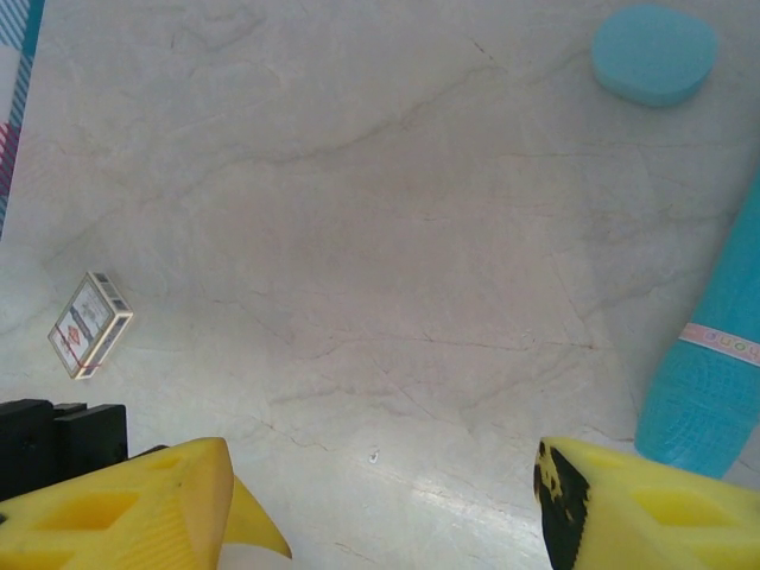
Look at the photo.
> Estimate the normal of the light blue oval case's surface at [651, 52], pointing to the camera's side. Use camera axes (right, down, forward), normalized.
(-0.42, -0.03, -0.90)
